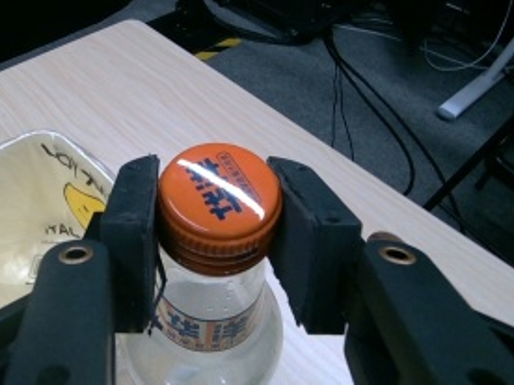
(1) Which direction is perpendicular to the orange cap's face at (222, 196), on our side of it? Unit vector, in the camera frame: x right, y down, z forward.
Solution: [0.16, -0.66, -0.73]
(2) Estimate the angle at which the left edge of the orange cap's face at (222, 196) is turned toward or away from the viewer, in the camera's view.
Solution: toward by 7 degrees
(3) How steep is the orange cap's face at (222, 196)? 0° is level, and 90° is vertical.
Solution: 6 degrees
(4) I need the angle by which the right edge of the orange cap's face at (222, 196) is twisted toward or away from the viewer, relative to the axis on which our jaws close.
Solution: away by 1 degree
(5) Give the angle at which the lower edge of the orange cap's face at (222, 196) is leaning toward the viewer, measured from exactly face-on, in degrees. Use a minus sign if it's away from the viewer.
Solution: 41
